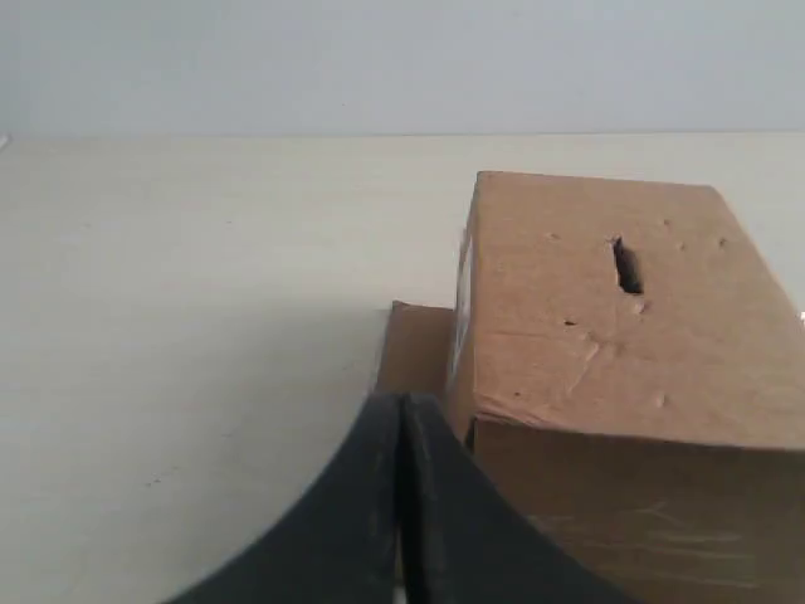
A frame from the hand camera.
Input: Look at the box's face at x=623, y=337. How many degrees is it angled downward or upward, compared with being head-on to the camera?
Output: upward by 51°
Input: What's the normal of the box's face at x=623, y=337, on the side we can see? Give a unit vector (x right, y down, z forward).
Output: (0.00, -0.79, -0.62)
